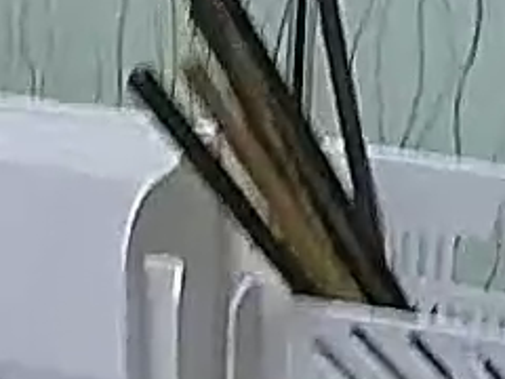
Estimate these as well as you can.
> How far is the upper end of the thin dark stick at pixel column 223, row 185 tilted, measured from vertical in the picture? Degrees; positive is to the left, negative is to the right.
38
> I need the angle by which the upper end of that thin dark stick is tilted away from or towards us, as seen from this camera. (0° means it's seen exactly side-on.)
28° towards us
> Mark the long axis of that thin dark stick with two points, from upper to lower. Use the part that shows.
column 133, row 69 and column 314, row 301
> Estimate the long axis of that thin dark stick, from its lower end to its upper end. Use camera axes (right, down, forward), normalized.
(-0.54, -0.70, -0.48)
